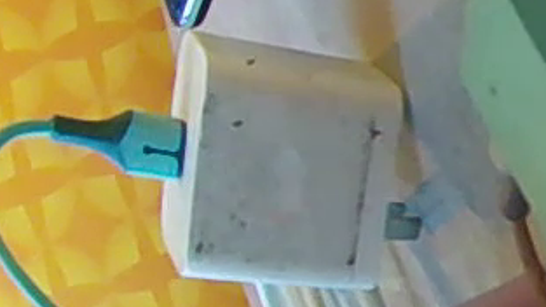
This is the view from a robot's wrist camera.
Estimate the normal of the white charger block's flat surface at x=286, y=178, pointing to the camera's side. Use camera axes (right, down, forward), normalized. [0.30, 0.31, -0.90]
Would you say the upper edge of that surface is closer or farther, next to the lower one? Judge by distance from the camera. closer
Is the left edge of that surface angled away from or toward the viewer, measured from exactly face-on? toward
